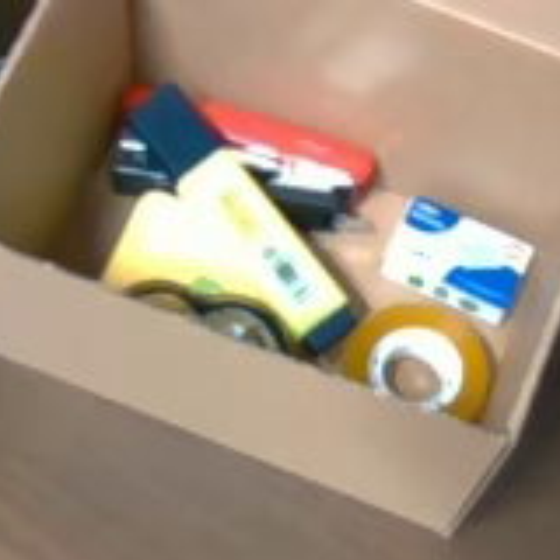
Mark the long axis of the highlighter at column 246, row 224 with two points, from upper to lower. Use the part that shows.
column 146, row 99 and column 339, row 341
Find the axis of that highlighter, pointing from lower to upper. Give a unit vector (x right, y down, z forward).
[-0.62, -0.74, 0.26]
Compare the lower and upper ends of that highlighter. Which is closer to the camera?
lower
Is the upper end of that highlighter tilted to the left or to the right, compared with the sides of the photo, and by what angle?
left by 39 degrees
